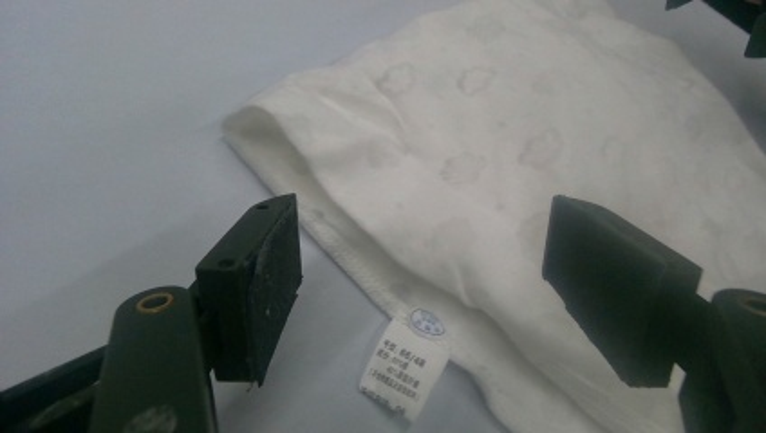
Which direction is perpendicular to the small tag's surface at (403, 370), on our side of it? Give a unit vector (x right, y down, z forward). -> [0.29, -0.46, -0.84]
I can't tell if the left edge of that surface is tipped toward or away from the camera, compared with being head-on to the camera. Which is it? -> Toward.
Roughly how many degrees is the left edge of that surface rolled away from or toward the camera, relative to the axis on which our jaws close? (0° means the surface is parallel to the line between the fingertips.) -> Toward by 17 deg.
